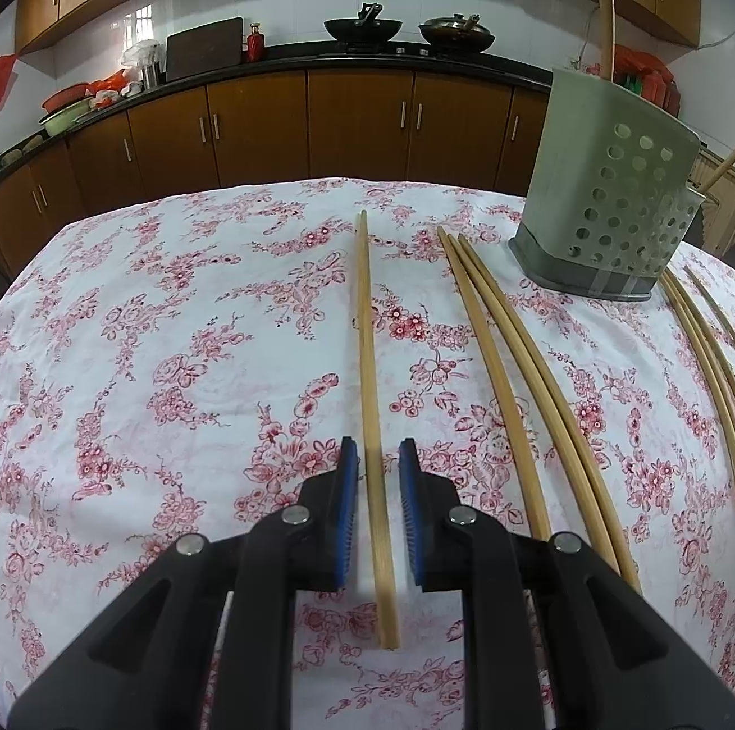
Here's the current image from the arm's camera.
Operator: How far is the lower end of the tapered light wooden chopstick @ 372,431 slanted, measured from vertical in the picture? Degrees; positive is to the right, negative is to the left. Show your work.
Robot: Ends: lower 388,649; upper 360,211
Result: 4
